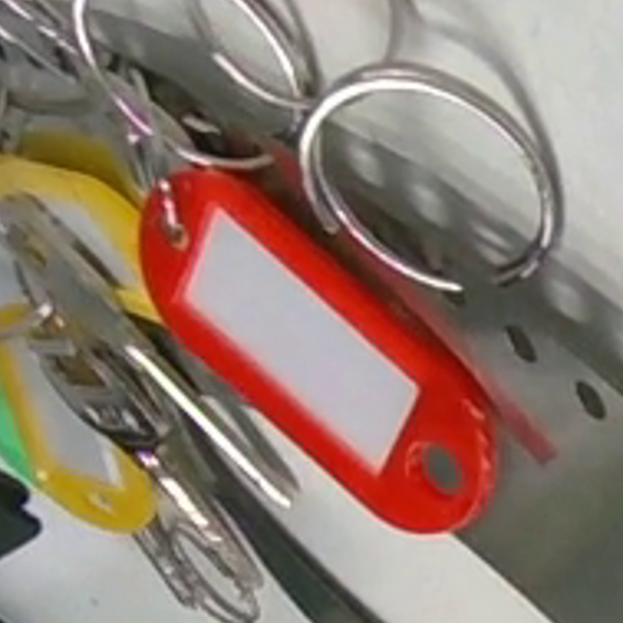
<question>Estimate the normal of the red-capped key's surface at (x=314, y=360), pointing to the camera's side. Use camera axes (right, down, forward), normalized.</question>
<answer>[-0.70, 0.22, -0.68]</answer>
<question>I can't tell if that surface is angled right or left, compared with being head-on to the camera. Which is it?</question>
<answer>left</answer>
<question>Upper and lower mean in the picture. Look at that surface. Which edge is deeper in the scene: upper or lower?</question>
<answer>the lower edge</answer>
